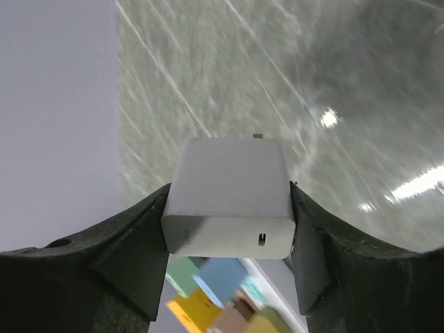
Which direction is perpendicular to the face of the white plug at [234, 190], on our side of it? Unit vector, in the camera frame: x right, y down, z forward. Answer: (-0.05, -0.77, -0.64)
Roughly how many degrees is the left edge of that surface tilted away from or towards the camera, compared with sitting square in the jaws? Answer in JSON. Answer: {"direction": "none", "degrees": 0}
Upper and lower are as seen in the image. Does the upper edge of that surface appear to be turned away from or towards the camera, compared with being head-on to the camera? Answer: away
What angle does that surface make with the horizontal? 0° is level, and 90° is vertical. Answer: 86°
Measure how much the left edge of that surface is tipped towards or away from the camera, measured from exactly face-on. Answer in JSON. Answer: {"direction": "away", "degrees": 2}
